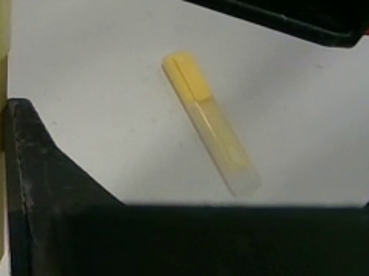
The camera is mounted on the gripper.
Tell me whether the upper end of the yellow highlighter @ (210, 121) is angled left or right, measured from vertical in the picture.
left
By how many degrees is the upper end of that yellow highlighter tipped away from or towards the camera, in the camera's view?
away by 5°
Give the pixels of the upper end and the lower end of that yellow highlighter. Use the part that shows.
(172, 54) and (249, 193)
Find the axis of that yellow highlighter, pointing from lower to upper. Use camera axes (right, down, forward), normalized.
x=-0.45, y=-0.89, z=0.08
